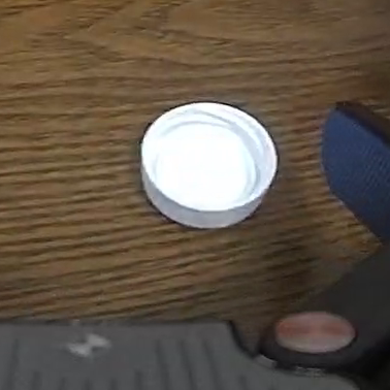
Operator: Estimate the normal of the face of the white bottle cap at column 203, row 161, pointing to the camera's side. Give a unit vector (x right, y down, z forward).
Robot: (0.13, -0.56, -0.82)
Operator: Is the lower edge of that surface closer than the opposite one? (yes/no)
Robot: Yes.
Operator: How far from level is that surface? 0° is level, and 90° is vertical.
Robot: 1°.
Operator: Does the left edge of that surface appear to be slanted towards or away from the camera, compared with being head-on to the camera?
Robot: Towards.
